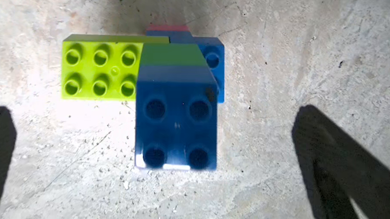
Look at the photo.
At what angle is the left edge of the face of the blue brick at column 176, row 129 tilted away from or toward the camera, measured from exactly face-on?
Toward by 2 deg
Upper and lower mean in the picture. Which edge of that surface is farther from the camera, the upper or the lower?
Lower
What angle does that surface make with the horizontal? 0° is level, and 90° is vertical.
4 deg
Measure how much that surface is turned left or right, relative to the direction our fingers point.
Left by 3 deg
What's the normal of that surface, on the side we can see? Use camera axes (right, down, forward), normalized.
(0.09, 0.34, -0.94)
